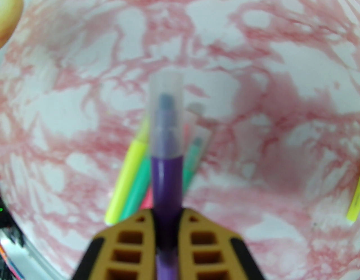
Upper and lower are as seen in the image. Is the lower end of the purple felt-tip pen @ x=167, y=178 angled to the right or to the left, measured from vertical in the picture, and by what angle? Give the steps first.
Ends: lower x=168, y=279; upper x=166, y=71
Result: 0 degrees
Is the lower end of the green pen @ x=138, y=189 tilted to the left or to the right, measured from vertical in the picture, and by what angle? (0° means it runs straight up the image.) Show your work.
Ends: lower x=125, y=224; upper x=151, y=154
Result: To the left by 21 degrees
